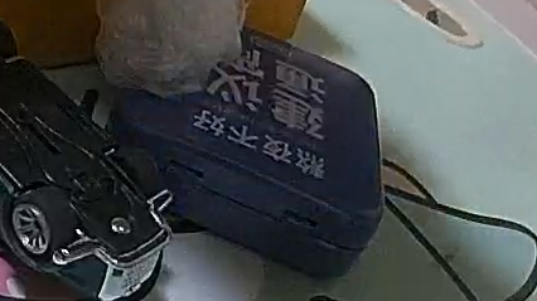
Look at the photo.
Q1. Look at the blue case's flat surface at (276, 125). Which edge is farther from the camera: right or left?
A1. Right

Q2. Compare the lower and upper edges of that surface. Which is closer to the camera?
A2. Lower

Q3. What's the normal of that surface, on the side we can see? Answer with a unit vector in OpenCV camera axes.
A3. x=0.42, y=-0.73, z=-0.54

